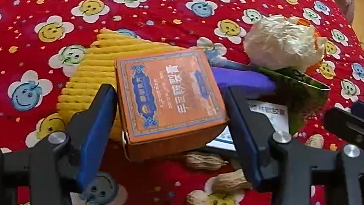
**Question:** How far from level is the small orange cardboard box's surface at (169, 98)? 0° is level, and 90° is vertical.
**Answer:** 6 degrees.

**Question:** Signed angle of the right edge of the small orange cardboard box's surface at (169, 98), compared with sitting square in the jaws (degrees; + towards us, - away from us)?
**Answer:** -6

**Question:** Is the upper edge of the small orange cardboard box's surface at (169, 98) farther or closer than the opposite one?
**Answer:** Farther.

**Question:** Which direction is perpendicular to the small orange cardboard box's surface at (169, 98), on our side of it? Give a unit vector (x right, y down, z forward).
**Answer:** x=0.14, y=-0.41, z=-0.90

